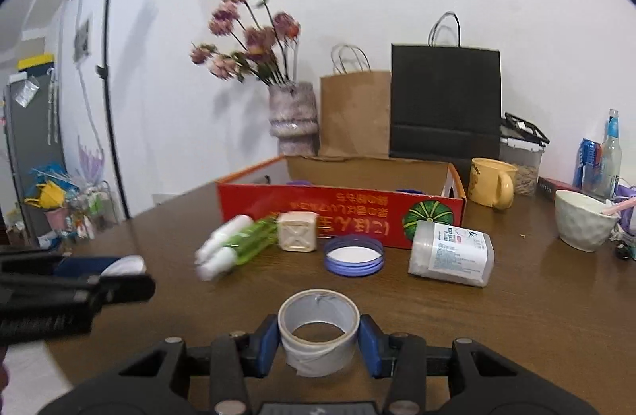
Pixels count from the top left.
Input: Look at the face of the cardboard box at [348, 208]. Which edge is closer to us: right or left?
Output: Right.
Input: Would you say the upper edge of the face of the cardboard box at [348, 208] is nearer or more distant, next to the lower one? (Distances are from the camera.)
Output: Nearer.
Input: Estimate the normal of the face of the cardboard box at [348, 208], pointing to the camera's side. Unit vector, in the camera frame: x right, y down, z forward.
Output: [-0.34, 0.36, -0.87]
